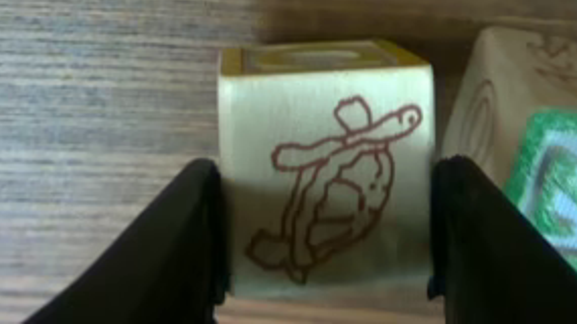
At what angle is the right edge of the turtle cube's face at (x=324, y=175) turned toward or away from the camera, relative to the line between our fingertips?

6 degrees away from the camera

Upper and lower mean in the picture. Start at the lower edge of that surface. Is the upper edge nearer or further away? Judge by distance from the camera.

nearer

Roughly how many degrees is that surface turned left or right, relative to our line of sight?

6 degrees right

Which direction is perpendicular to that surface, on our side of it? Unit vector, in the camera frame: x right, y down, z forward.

x=0.04, y=0.28, z=-0.96

